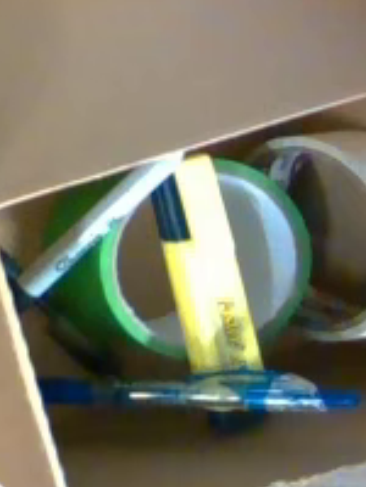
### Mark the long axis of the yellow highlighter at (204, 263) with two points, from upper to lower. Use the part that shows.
(179, 158) and (230, 372)

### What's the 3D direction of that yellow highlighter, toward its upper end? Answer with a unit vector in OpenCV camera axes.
x=-0.17, y=-0.94, z=-0.31

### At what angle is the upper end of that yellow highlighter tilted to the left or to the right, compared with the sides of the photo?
Left by 13°.

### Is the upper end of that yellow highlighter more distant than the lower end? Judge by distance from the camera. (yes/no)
No.

